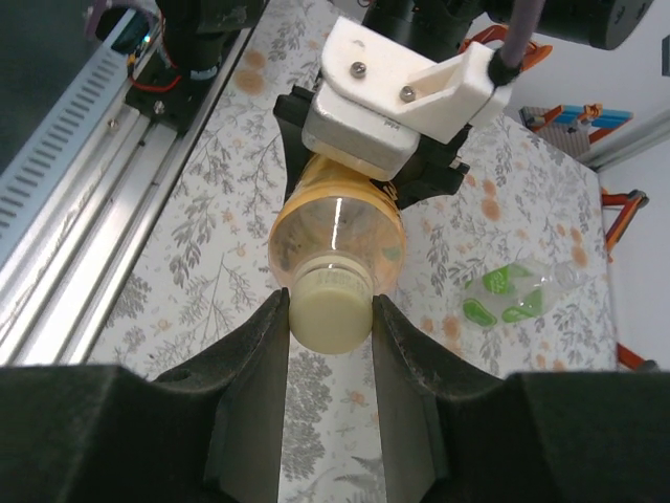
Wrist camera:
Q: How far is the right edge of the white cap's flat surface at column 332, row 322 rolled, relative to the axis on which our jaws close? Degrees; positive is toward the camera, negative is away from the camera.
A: -1
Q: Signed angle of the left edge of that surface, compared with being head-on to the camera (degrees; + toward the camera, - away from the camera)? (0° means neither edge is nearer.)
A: 0
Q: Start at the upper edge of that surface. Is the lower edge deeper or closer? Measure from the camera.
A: Deeper
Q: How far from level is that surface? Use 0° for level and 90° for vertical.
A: 51 deg
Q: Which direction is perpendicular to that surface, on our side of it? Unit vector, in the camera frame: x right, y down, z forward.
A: [0.00, 0.41, -0.91]
